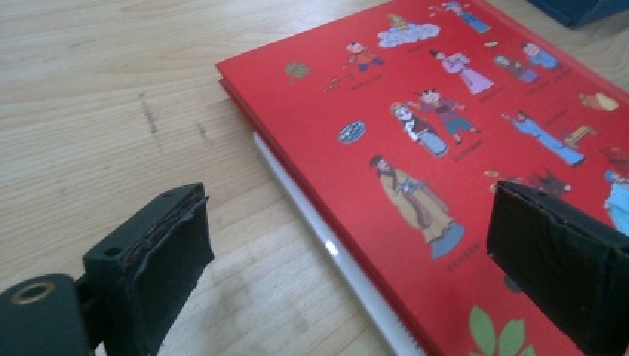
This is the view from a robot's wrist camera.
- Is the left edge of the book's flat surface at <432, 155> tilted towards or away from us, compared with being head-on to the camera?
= towards
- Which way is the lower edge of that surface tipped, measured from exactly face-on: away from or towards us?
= towards
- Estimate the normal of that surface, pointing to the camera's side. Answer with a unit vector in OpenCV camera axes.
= [0.08, -0.51, -0.86]
